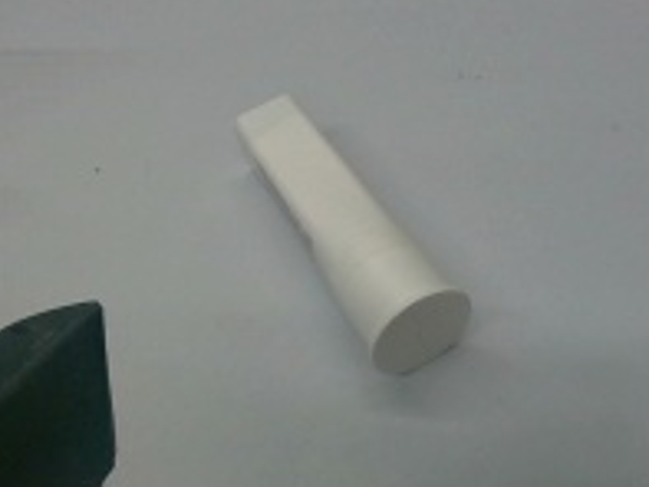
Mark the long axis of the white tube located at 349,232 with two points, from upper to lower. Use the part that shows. 258,102 and 438,358
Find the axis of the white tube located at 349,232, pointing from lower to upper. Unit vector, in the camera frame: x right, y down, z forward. [-0.42, -0.64, 0.64]
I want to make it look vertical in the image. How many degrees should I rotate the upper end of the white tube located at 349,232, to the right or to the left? turn it 35 deg to the right
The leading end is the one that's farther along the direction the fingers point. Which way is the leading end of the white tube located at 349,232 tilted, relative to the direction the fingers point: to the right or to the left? to the left
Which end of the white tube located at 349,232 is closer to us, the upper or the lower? the lower end
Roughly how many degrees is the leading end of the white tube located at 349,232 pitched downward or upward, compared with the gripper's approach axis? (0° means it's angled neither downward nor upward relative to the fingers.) 31 deg upward
